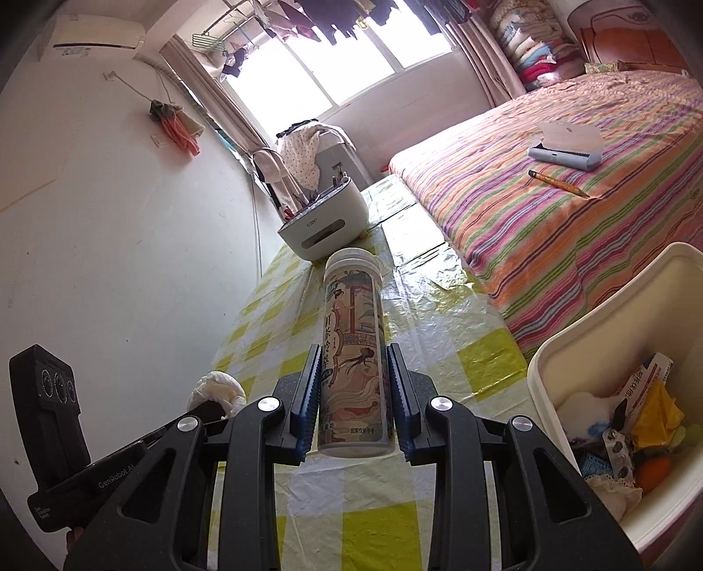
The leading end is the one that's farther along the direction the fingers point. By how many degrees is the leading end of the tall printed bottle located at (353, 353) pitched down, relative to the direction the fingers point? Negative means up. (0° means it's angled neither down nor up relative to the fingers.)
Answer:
-32
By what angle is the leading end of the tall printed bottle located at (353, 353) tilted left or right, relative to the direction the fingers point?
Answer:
left by 1°
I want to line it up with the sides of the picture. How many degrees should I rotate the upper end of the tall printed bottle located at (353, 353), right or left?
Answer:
turn it right by 1°
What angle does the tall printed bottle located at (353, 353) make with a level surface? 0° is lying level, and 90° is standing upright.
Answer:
15°
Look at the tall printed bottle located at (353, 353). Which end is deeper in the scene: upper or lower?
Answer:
the upper end
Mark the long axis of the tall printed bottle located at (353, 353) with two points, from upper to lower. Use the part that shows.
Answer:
(351, 248) and (356, 457)
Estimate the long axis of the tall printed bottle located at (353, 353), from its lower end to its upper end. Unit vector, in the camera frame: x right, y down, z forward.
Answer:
(-0.02, -0.73, 0.69)
